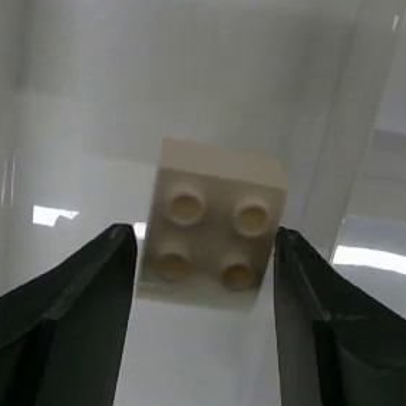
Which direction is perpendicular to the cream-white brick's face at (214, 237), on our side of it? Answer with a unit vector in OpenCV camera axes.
(-0.03, 0.41, -0.91)
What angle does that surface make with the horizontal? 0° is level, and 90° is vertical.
2 degrees
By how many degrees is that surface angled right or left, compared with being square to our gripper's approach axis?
0 degrees
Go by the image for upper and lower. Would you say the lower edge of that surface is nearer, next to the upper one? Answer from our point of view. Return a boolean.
false
